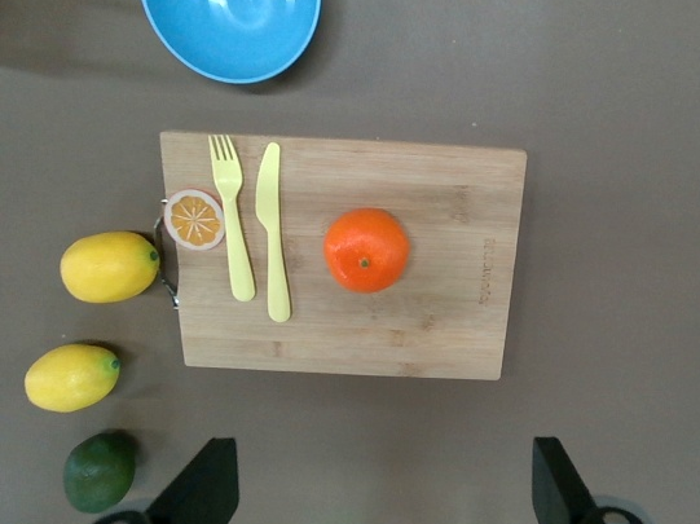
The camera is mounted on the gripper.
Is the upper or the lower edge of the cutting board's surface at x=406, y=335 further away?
the lower edge
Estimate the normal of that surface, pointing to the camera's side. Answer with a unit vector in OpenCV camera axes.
x=-0.11, y=0.31, z=-0.94
